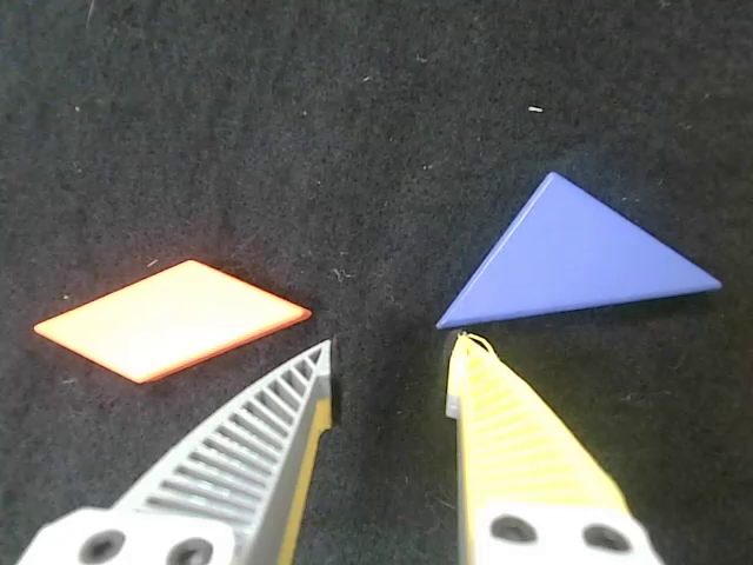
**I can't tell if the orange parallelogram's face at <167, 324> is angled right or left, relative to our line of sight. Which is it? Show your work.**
Normal (right, down, forward): x=-0.15, y=-0.20, z=-0.97
Result: left

